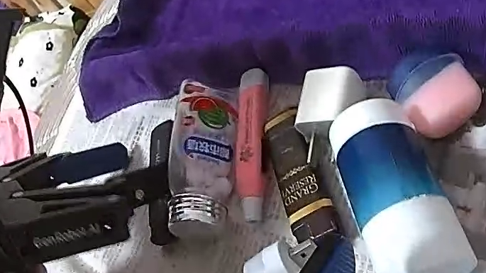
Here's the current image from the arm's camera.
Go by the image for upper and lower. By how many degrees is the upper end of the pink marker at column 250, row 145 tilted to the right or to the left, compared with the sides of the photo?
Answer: To the right by 2°.
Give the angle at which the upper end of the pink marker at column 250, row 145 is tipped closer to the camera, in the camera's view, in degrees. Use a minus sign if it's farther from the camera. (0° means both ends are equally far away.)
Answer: -28
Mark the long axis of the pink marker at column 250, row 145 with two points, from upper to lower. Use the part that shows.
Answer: column 255, row 68 and column 250, row 222
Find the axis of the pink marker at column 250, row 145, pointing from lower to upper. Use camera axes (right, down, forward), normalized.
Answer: (0.05, -0.88, 0.48)
